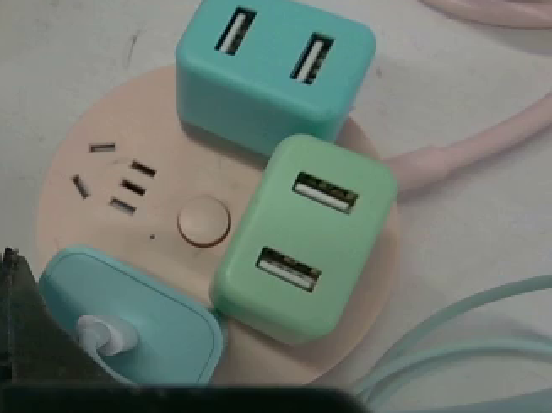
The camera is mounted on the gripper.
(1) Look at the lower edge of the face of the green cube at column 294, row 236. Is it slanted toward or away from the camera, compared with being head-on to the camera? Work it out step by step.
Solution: Normal (right, down, forward): x=0.16, y=-0.21, z=-0.97
Result: Toward
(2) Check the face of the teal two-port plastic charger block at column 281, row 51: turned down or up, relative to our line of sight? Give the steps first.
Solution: Normal (right, down, forward): x=0.10, y=-0.27, z=-0.96
Result: Up
